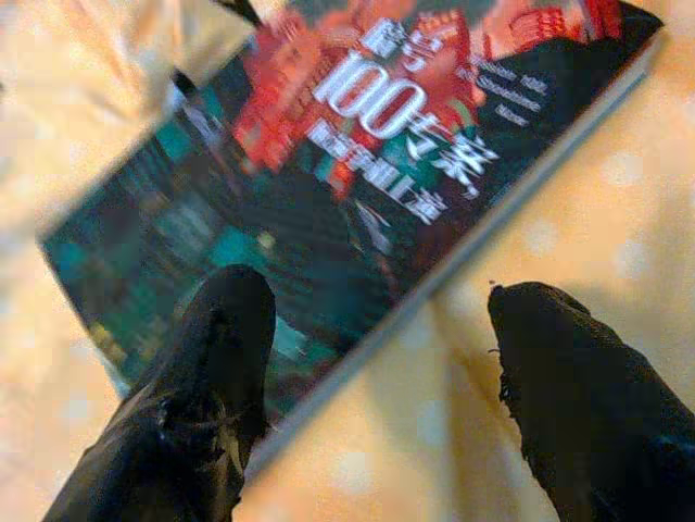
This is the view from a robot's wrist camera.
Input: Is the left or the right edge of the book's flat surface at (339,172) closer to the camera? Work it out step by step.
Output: Normal (right, down, forward): [-0.37, -0.32, -0.87]
Result: The right edge.
